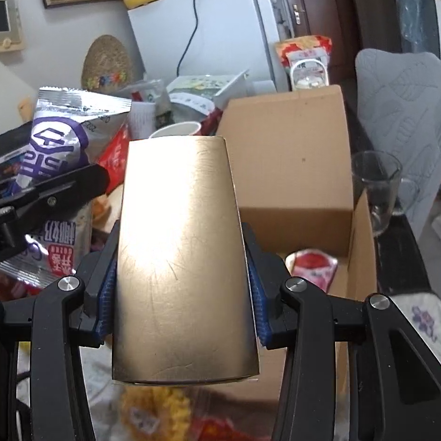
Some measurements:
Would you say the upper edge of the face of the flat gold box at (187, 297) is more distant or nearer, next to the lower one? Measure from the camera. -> more distant
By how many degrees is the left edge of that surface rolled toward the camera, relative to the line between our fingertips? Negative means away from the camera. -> -4
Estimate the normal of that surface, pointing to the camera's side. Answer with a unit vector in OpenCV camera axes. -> [0.04, -0.49, -0.87]
